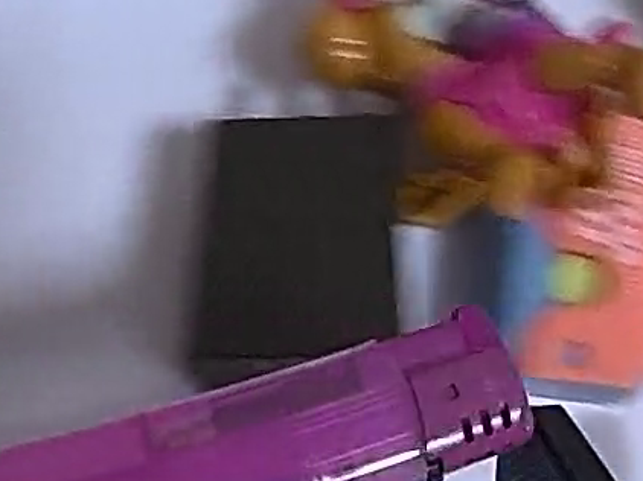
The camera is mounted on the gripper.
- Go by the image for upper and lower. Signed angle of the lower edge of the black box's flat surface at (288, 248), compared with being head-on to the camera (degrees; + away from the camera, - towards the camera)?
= -23
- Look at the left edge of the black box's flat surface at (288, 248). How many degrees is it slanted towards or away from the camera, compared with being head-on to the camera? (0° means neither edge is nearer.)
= 6° away.
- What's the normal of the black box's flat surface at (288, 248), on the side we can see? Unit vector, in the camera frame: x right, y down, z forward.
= [-0.06, -0.40, -0.92]
